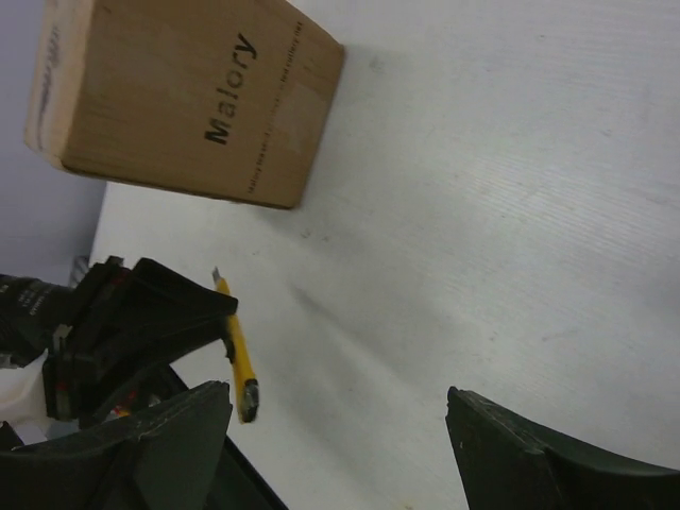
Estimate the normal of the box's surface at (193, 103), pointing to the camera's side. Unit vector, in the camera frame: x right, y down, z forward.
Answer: x=0.72, y=0.37, z=-0.59
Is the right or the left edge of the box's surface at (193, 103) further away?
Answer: Right
